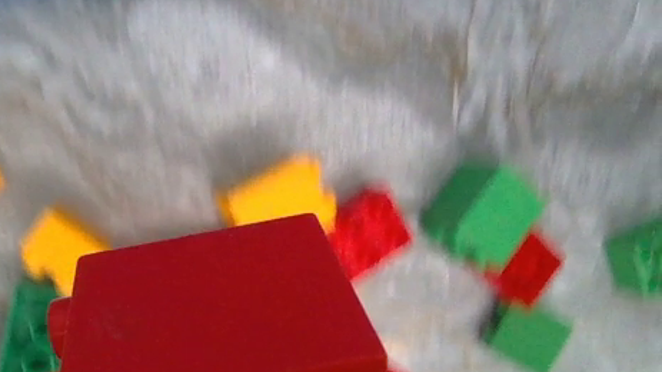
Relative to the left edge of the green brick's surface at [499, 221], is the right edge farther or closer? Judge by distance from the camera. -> farther
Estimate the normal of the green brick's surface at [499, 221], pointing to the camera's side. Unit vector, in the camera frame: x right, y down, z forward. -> x=0.38, y=0.07, z=-0.92
